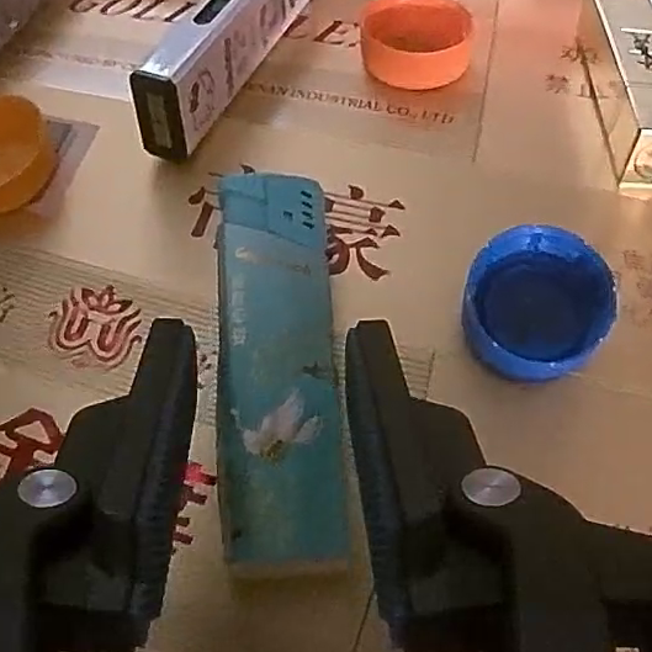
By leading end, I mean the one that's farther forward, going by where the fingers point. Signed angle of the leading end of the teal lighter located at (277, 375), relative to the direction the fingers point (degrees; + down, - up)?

-37

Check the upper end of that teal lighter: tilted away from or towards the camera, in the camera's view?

Away from the camera.

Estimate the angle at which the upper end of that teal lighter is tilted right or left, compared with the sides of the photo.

Left by 1°.

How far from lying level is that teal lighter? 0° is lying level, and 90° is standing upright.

2°.

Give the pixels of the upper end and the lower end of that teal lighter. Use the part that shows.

(272, 172) and (281, 575)

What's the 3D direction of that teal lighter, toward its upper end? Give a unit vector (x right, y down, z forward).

(-0.05, -0.91, 0.41)

